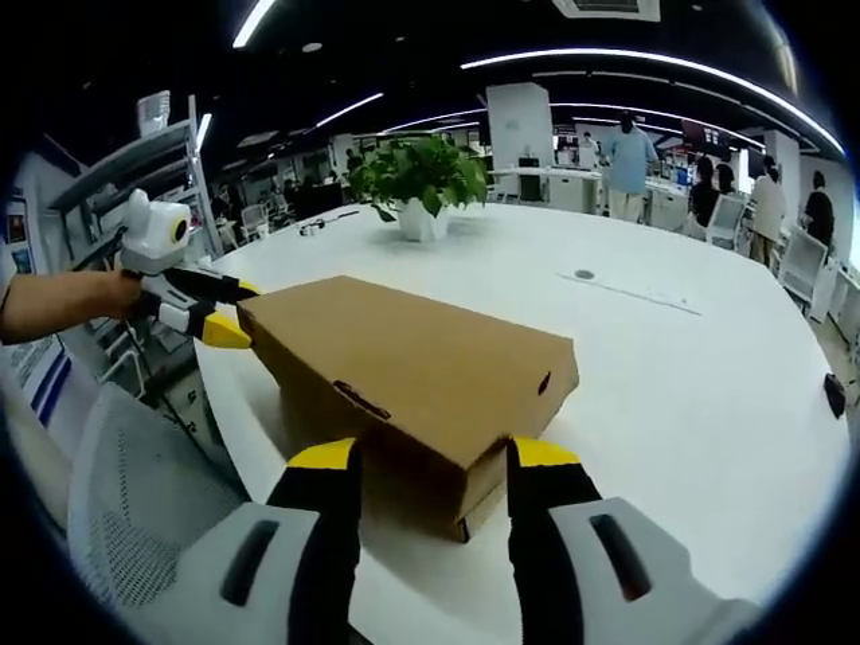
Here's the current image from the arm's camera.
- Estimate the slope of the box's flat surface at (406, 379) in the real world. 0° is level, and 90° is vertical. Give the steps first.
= Normal (right, down, forward): x=0.02, y=-0.91, z=-0.41
Up: x=-0.13, y=-0.83, z=-0.54
Result: 12°
